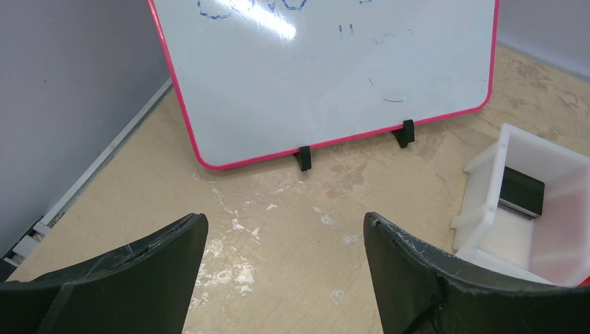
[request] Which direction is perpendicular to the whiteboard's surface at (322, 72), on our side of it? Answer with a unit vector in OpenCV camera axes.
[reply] (0.20, 0.33, -0.92)
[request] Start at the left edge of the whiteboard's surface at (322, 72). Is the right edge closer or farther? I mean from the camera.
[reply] farther
